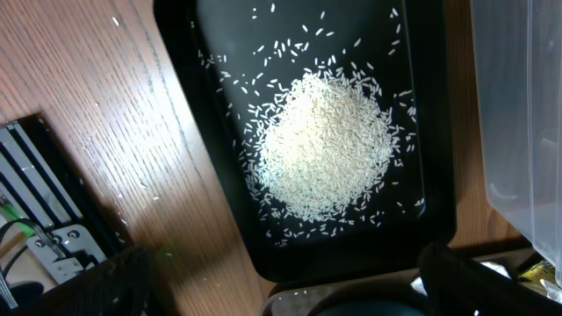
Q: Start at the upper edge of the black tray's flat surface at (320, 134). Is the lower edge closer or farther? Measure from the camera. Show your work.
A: Normal (right, down, forward): (-0.03, 0.38, -0.92)
Result: farther
